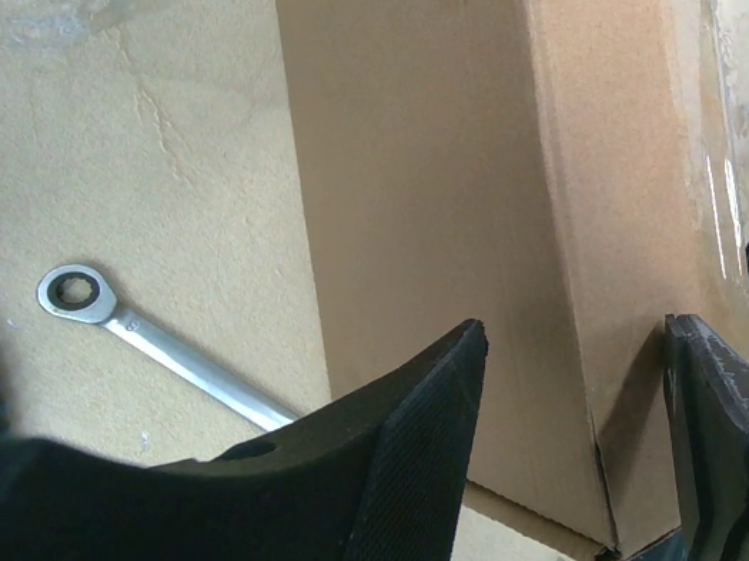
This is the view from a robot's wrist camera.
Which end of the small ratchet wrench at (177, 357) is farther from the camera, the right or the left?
right
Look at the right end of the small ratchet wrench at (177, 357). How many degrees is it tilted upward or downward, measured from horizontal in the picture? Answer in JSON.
{"direction": "down", "degrees": 33}
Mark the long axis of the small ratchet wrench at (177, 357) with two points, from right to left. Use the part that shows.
(289, 429) and (47, 273)
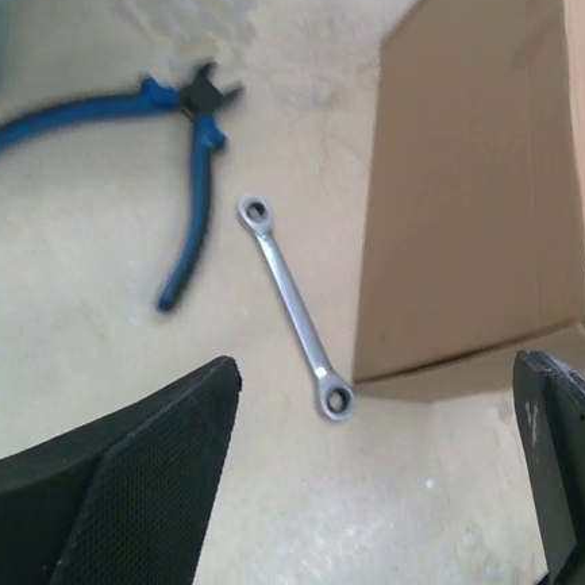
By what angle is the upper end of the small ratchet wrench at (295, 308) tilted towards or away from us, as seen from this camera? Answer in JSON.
{"direction": "away", "degrees": 4}
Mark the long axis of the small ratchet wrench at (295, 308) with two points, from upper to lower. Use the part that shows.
(247, 196) and (344, 419)
